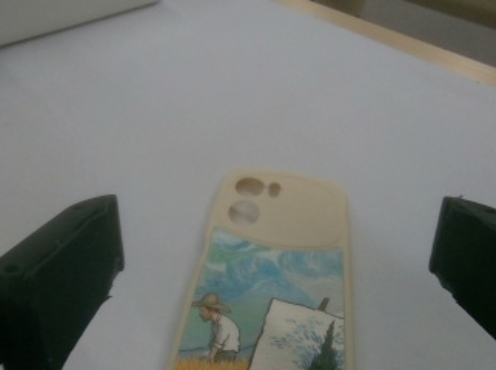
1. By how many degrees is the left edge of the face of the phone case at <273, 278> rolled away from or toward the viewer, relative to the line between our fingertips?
Toward the viewer by 2 degrees
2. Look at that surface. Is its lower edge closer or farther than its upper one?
Closer
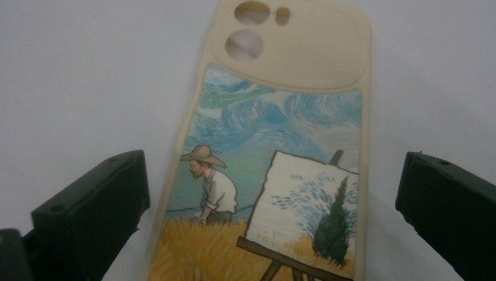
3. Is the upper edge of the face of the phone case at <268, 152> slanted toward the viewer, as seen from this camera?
No
